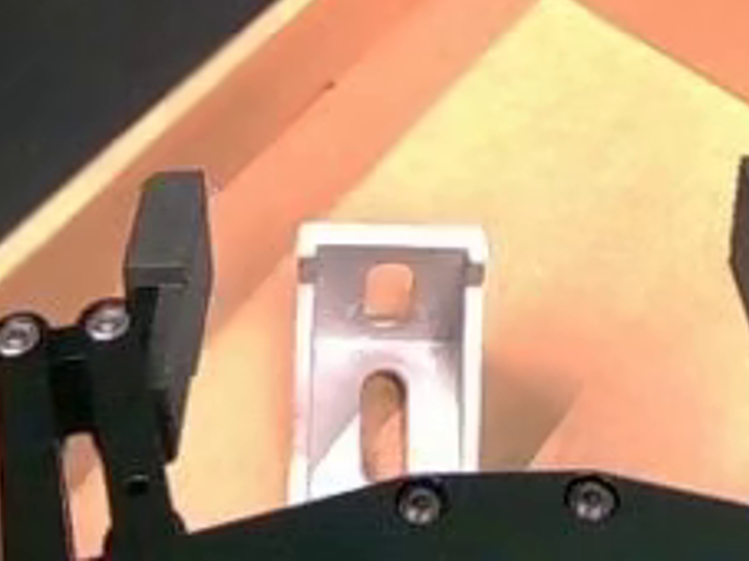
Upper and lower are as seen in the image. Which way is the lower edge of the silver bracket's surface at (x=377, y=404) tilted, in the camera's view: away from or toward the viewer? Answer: Toward the viewer.
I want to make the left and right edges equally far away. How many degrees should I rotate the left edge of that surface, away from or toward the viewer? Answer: Turn it away from the viewer by 7°.
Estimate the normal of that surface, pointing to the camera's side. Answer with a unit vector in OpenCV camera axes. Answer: x=0.10, y=-0.48, z=-0.87
